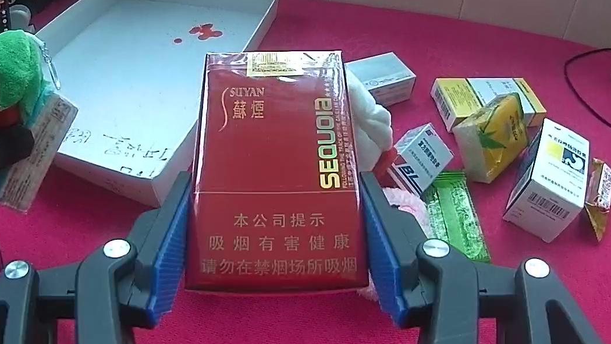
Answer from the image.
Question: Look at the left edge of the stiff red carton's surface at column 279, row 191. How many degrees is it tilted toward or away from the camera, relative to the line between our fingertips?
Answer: 1° away

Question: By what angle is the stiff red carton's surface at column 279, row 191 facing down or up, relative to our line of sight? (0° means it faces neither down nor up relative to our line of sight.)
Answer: 16° up

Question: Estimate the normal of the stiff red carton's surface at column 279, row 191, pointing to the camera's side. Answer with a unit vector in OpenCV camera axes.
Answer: (0.06, -0.33, -0.94)

